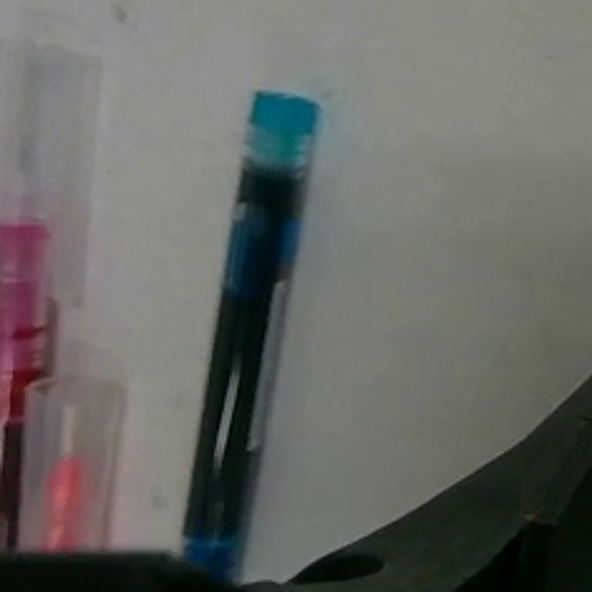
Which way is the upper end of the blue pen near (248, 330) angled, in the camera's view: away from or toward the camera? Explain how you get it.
Ends: upper (290, 95); lower (204, 580)
Axis, lower to upper (right, down, forward): (0.15, -0.94, -0.29)
Result: toward
